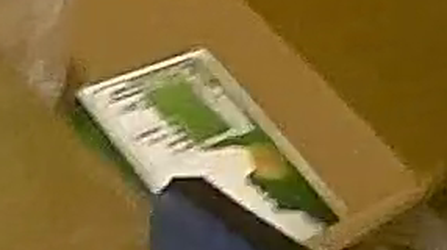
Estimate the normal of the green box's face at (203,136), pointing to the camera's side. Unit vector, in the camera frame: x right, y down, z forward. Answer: (0.34, -0.64, -0.69)
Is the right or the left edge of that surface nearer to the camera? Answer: left
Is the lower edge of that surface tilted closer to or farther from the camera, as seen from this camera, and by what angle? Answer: closer by 42 degrees
